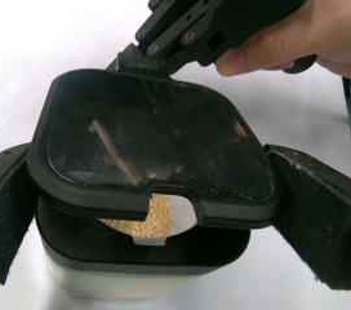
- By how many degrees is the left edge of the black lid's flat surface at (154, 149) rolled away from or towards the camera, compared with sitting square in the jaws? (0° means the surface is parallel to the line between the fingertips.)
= 9° towards.
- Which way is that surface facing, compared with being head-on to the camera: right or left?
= Right.
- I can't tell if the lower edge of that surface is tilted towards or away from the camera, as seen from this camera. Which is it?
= Towards.
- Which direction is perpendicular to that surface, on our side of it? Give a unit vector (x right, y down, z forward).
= (0.29, -0.67, -0.68)
